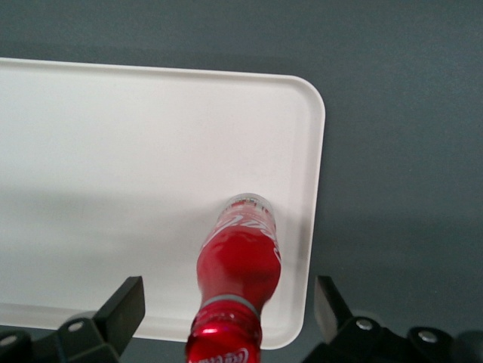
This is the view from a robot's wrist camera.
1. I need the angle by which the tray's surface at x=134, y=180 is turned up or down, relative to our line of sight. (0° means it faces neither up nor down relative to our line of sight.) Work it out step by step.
Normal (right, down, forward): (-0.04, 0.15, -0.99)
Result: down by 9°
